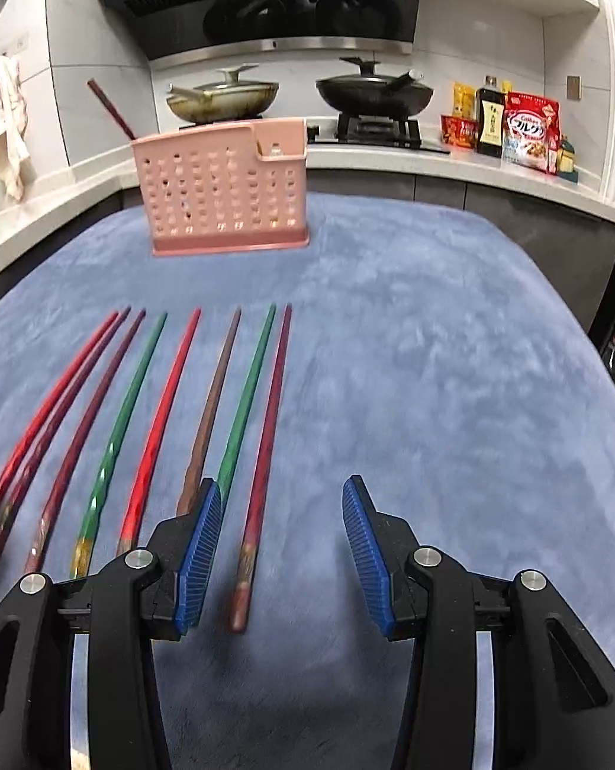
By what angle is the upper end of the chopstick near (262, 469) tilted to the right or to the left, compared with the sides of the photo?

To the right by 9°.

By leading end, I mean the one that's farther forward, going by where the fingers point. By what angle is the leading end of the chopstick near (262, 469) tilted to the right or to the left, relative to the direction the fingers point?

To the right by 7°.

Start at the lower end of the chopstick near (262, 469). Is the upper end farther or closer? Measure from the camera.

Farther.

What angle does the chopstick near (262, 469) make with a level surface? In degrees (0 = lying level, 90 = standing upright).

1°.

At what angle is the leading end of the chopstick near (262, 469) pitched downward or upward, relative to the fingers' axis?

Upward by 31°.

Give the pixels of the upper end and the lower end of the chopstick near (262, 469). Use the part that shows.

(289, 304) and (236, 633)

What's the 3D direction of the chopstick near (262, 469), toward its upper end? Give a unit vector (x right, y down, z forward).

[0.05, -0.69, 0.73]

